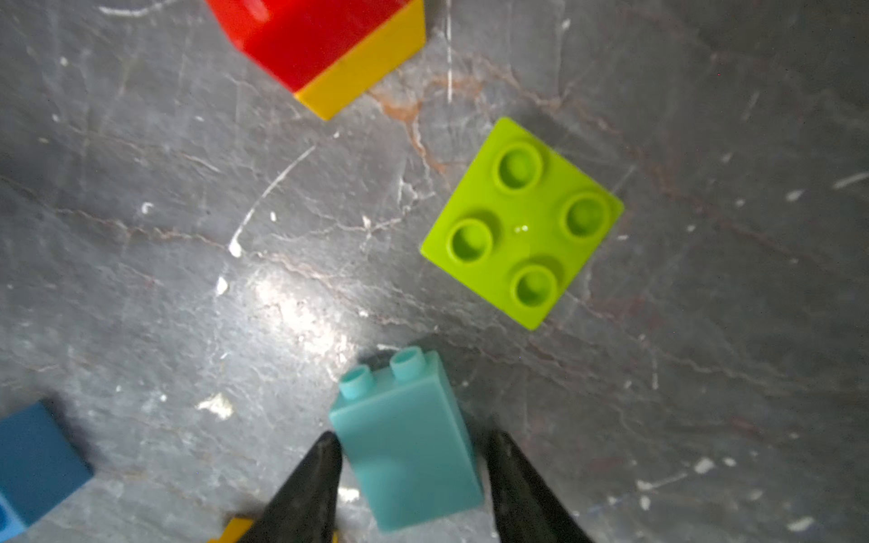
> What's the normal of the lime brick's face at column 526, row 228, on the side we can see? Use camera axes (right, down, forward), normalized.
[0.00, 0.20, -0.98]
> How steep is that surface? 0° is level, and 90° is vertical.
1°
